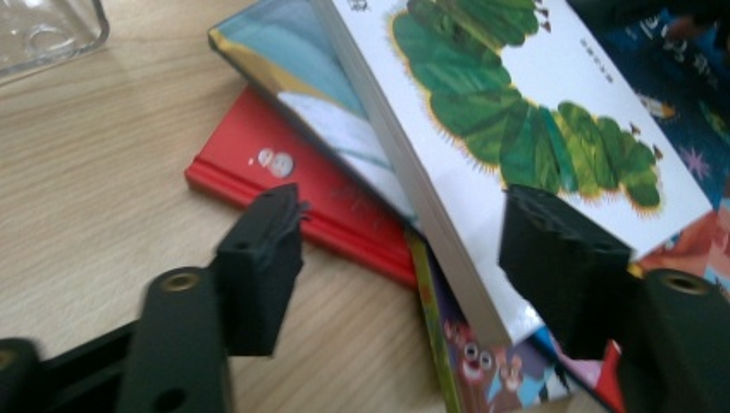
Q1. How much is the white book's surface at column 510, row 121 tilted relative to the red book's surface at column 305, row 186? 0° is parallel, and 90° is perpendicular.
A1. 1°

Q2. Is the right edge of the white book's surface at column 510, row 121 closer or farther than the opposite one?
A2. Farther

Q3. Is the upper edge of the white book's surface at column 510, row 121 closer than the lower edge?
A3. No

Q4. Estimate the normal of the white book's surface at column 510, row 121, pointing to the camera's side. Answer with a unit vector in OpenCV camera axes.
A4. [0.29, -0.34, -0.89]

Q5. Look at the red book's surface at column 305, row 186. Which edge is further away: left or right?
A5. Right

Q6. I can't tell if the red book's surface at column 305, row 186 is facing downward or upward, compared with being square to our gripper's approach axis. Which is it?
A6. Up

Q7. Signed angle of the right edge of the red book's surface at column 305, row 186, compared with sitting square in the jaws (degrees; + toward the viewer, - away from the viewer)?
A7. -17

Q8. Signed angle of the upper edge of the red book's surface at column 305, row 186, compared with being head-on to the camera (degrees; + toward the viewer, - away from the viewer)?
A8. -22

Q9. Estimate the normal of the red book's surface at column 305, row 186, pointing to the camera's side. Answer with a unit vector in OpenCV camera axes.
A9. [0.30, -0.32, -0.90]

